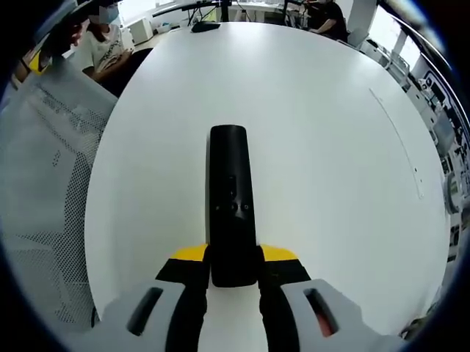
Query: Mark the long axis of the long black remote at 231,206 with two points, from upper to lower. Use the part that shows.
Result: 227,125 and 235,287
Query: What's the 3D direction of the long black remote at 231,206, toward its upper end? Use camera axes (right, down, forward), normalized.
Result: (-0.06, -0.92, 0.38)
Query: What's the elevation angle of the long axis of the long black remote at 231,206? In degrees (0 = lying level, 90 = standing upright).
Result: 1 degree.
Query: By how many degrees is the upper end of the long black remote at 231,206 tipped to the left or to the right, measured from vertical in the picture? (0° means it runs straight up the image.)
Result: To the left by 3 degrees.
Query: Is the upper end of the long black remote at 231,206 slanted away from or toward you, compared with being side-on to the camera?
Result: Away from me.
